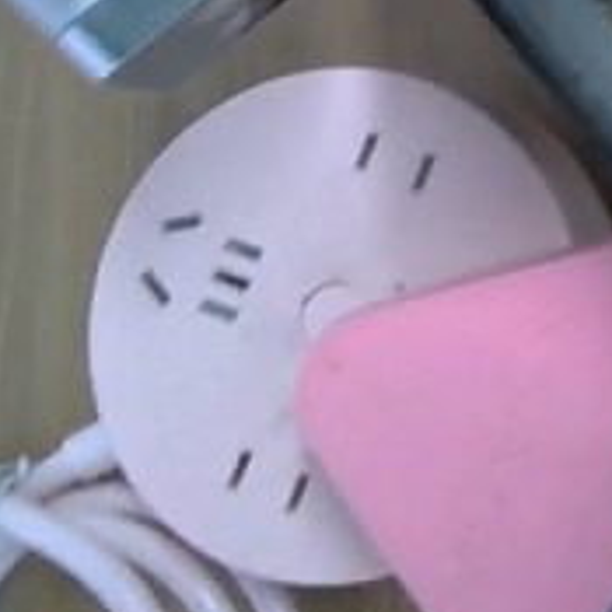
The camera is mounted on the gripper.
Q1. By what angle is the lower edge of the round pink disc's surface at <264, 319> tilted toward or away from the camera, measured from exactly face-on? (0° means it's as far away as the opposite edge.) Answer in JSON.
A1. {"direction": "away", "degrees": 4}

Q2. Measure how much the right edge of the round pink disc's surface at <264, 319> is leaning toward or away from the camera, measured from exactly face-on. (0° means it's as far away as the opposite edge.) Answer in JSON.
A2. {"direction": "toward", "degrees": 32}

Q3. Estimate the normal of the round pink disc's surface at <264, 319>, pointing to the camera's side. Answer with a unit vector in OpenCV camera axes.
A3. x=-0.50, y=0.06, z=-0.86

